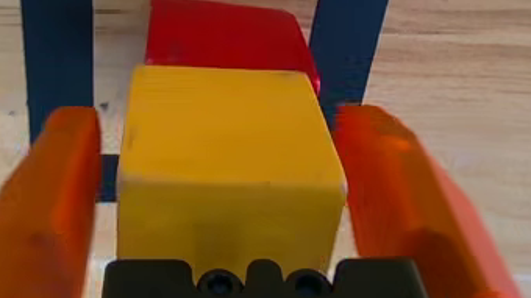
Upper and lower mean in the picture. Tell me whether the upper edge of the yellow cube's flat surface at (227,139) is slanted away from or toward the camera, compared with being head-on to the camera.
away
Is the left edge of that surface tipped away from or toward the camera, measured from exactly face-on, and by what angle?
toward by 8°
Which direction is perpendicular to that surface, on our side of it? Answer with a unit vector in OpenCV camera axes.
[0.12, -0.79, -0.60]
